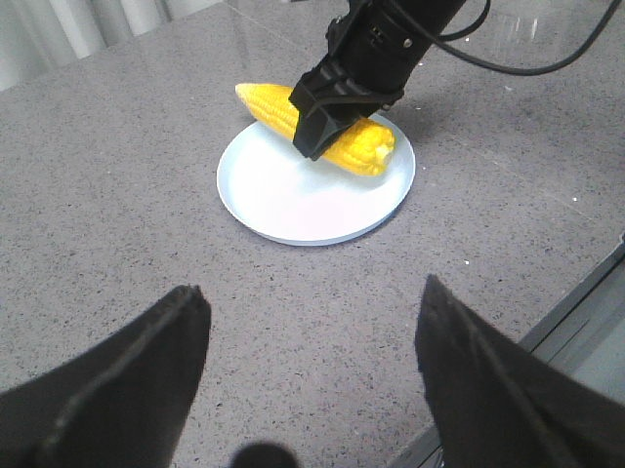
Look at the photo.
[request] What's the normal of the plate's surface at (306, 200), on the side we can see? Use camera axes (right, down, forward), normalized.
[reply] x=-0.09, y=-0.64, z=-0.76
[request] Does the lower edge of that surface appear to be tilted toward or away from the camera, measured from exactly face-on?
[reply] toward
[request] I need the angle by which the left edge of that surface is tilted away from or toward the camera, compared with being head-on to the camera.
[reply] away by 8 degrees
